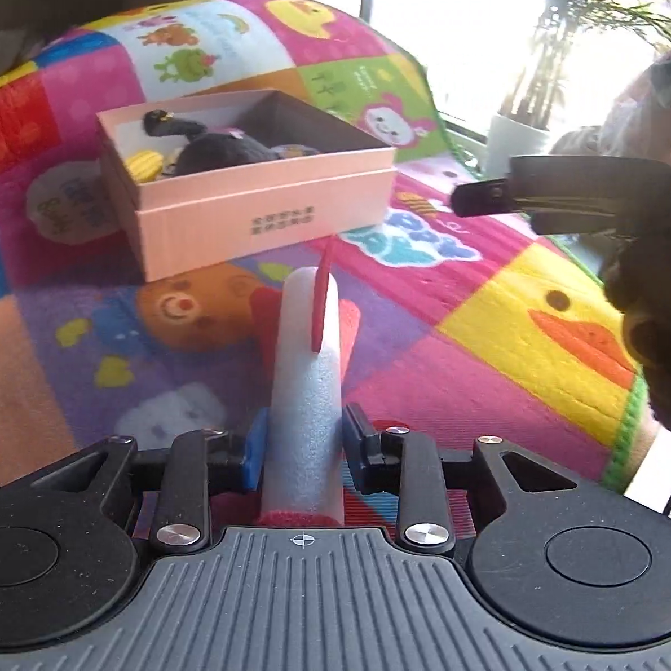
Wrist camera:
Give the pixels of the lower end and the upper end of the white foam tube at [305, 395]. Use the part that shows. [307, 523] and [303, 267]
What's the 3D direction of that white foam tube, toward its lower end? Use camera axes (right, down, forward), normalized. [0.07, 0.69, -0.72]
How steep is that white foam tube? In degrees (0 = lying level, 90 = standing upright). 0°
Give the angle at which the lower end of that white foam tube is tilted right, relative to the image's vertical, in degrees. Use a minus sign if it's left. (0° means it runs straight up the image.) 1
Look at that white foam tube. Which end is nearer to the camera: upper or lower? Lower
